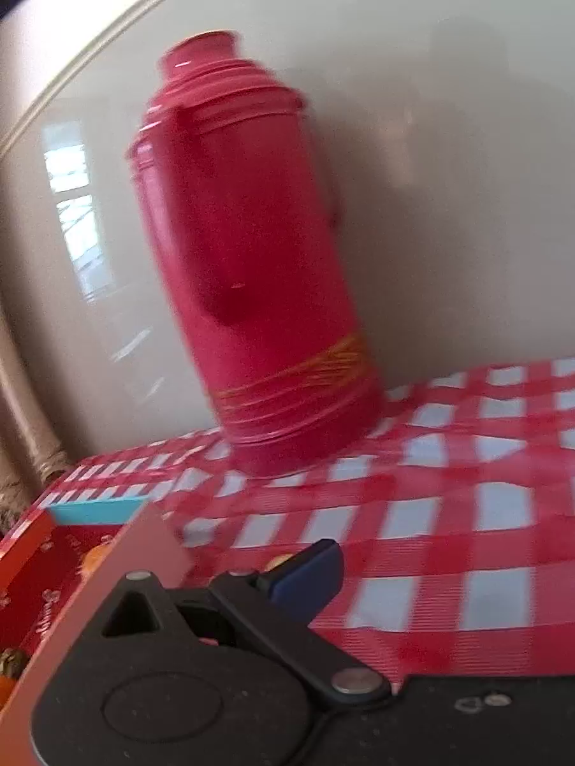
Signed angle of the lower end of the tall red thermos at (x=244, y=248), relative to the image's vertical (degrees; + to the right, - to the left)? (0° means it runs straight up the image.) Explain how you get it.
Ends: lower (x=320, y=461); upper (x=199, y=34)
Result: 16
